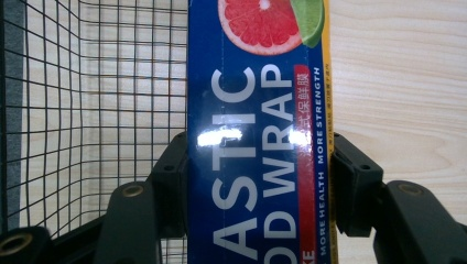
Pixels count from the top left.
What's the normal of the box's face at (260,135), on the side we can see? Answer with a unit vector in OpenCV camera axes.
(-0.01, -0.08, -1.00)
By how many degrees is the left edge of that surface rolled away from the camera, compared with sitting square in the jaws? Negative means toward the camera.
1
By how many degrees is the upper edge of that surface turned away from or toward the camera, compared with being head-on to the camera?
4° away
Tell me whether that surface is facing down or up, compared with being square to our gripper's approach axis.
up
